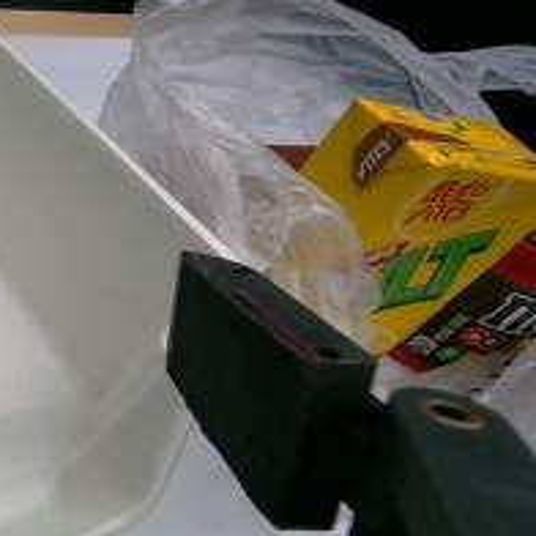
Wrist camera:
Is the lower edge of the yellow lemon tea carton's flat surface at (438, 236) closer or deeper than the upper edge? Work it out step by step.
Normal (right, down, forward): (0.41, 0.68, -0.60)
Result: deeper
